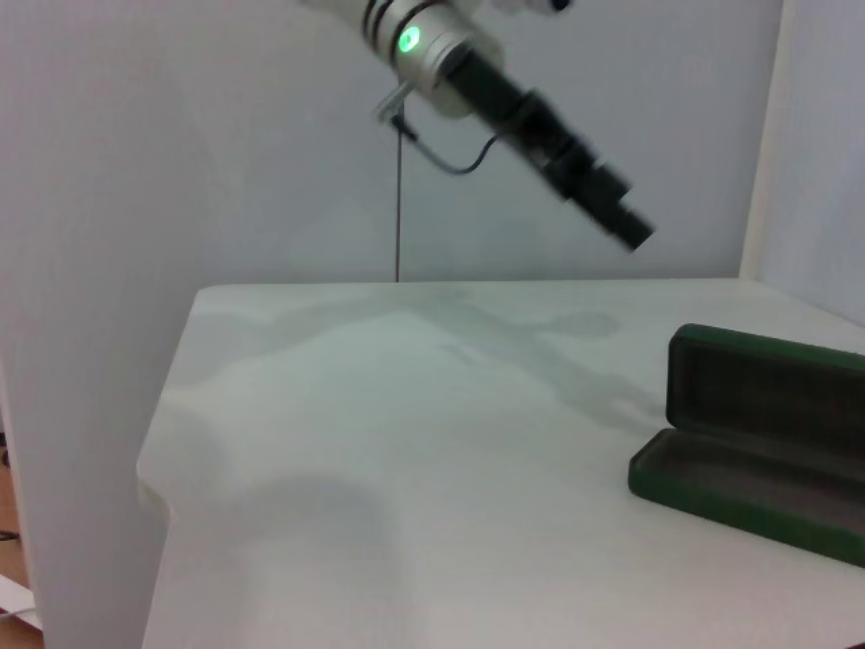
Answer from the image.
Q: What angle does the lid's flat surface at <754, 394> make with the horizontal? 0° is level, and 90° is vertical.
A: 83 degrees
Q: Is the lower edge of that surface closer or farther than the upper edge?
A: farther
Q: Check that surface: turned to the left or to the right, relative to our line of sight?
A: to the left
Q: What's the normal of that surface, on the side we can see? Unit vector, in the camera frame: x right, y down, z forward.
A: [-0.46, 0.38, -0.81]
